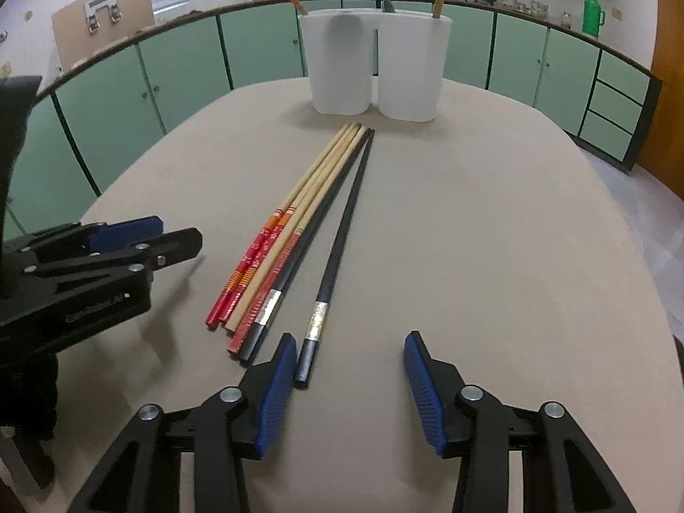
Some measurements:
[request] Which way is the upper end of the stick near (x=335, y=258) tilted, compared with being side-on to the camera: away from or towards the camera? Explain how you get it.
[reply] Ends: upper (x=373, y=130); lower (x=299, y=387)
Axis, lower to upper (right, down, forward): [0.20, -0.74, 0.64]
Result: Away
